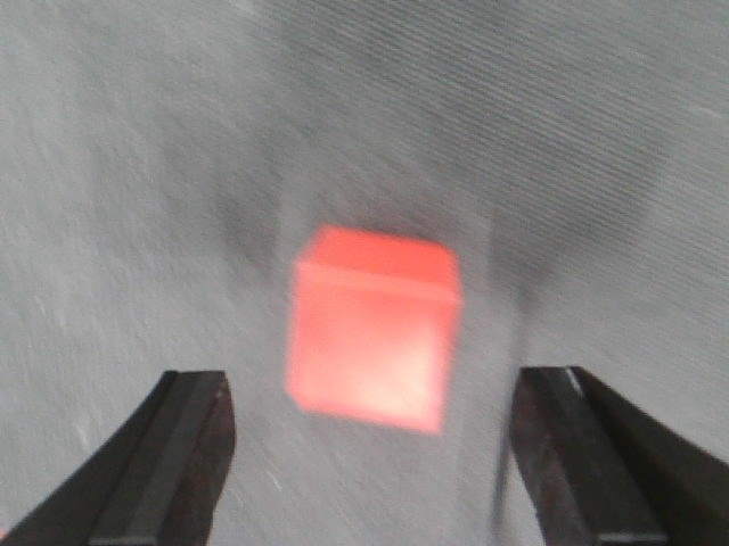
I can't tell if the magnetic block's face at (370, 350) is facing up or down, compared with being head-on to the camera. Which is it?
Down.
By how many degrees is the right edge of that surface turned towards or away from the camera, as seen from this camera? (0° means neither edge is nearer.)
8 deg towards.
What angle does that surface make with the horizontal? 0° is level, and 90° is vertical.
3 deg.
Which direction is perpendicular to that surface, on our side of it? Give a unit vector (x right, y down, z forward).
x=-0.13, y=0.26, z=-0.96
